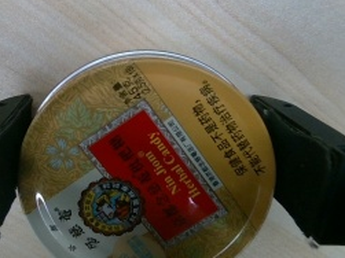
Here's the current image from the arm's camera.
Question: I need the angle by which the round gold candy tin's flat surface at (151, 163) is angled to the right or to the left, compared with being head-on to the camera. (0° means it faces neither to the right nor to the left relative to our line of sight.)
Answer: right by 7°

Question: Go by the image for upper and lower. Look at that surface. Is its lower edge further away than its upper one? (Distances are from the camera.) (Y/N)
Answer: Y

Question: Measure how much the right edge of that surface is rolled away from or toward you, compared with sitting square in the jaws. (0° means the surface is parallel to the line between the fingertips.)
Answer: toward by 1°

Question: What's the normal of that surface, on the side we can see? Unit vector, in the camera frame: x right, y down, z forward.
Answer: (0.18, 0.35, -0.92)

